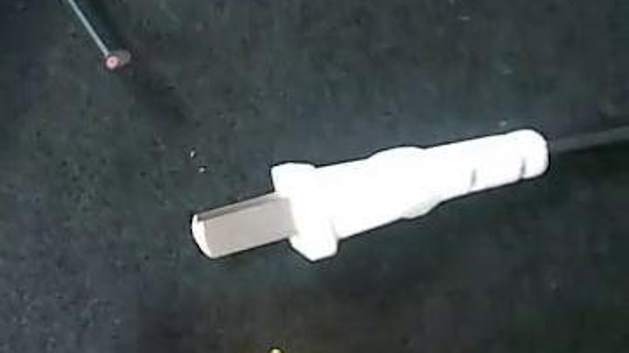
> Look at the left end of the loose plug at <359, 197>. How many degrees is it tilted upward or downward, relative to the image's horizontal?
15 deg down.
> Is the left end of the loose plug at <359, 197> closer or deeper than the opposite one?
Closer.
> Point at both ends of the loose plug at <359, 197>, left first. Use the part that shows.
<194, 242> and <551, 144>
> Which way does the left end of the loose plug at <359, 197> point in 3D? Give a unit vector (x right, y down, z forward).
[-0.96, 0.27, -0.12]
